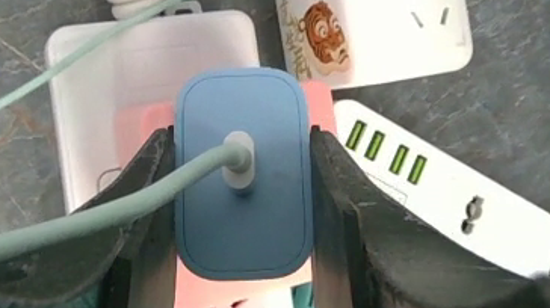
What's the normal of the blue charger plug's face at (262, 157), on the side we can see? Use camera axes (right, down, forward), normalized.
(0.05, -0.13, -0.99)
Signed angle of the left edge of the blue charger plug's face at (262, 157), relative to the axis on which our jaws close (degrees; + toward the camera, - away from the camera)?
1
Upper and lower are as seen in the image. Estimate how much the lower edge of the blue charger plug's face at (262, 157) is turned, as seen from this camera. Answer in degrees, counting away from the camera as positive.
-7
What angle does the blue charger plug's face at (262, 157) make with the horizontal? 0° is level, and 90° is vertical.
20°
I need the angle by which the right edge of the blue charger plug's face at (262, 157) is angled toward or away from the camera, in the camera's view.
2° away from the camera
